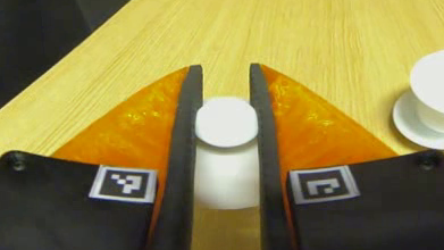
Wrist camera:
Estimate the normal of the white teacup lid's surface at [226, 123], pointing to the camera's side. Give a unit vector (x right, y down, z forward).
[-0.04, -0.62, -0.78]
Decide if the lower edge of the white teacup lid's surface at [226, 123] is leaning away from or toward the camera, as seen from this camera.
Toward the camera.
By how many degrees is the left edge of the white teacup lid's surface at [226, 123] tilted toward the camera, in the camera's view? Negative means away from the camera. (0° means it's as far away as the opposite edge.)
-2
